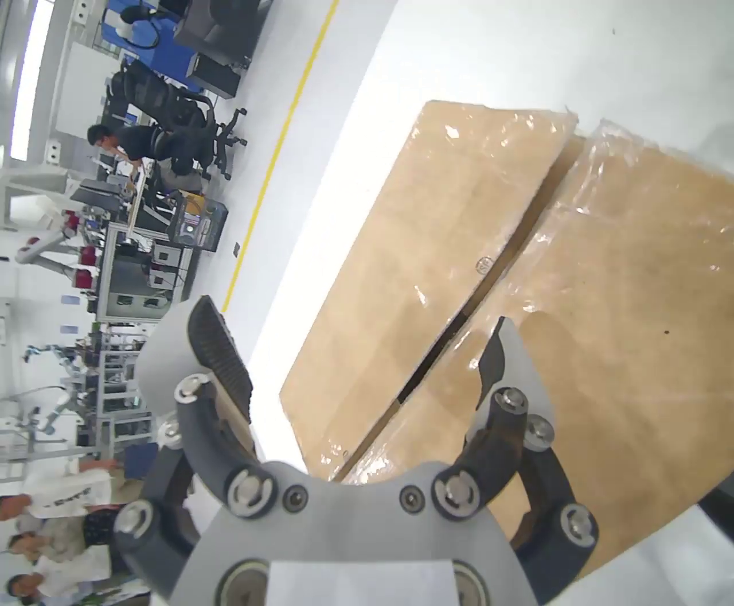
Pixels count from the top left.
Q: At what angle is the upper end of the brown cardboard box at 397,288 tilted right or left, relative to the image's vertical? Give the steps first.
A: Ends: upper 516,84; lower 294,462
Result: 30° right.
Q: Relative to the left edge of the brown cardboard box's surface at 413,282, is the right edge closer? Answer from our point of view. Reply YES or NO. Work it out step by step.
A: Normal (right, down, forward): x=-0.68, y=-0.09, z=-0.72
Result: YES
